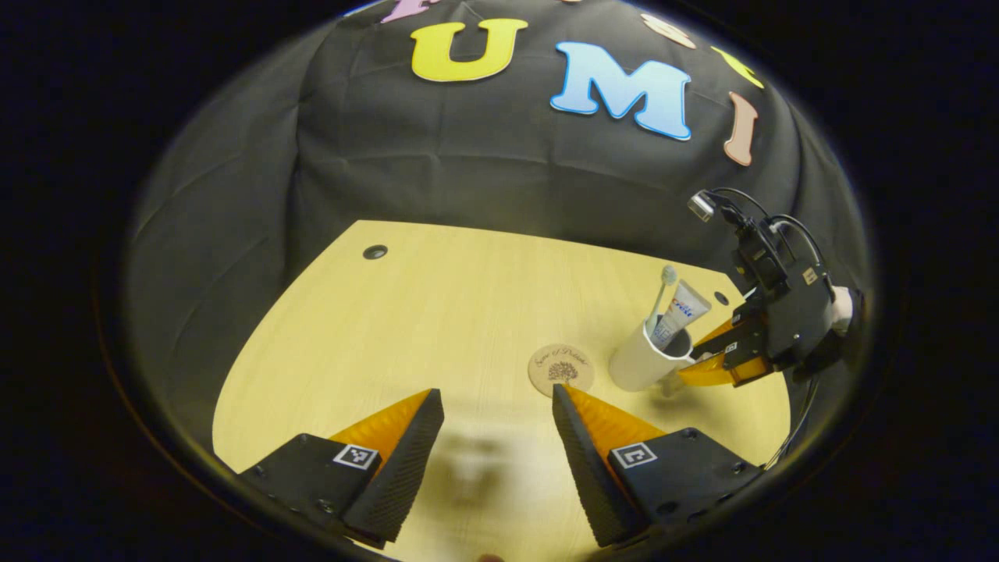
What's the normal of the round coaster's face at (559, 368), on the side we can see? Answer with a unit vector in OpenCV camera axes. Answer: (0.10, -0.74, -0.66)
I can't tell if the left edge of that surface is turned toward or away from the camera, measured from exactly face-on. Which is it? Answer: Toward the camera
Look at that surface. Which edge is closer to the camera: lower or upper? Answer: The lower edge
